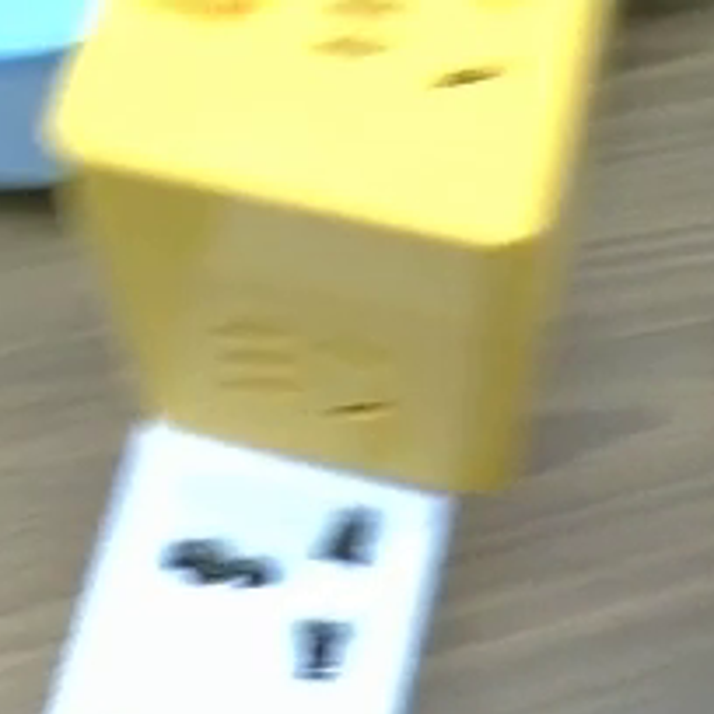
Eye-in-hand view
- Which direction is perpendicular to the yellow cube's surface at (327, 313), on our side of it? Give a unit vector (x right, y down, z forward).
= (-0.23, 0.80, -0.56)
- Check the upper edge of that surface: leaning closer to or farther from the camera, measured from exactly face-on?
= closer
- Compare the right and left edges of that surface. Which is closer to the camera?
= right
